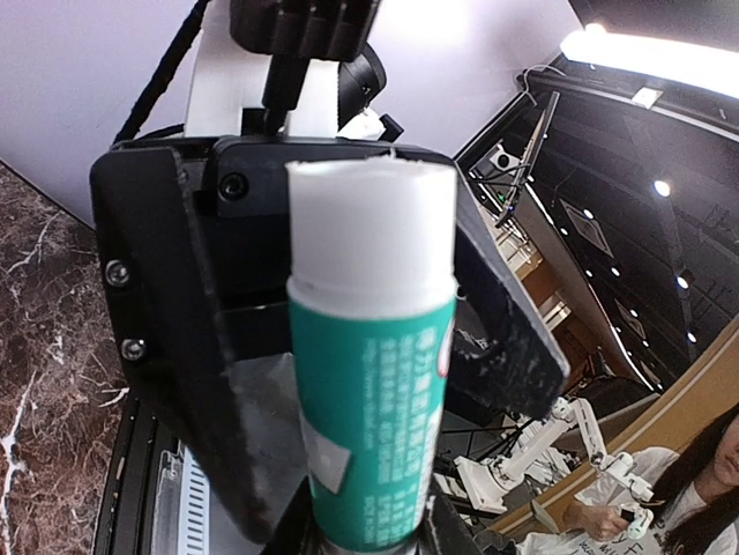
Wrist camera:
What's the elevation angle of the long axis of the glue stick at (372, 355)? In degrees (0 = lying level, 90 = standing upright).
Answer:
47°
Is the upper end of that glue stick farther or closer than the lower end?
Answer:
closer
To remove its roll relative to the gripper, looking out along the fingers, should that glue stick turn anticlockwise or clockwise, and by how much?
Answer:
turn it anticlockwise by 2°
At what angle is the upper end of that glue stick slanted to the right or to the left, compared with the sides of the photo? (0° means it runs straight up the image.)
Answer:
right by 2°
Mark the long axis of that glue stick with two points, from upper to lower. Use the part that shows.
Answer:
(377, 157) and (365, 553)
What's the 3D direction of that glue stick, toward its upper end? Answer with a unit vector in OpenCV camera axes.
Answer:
[0.02, -0.94, -0.35]
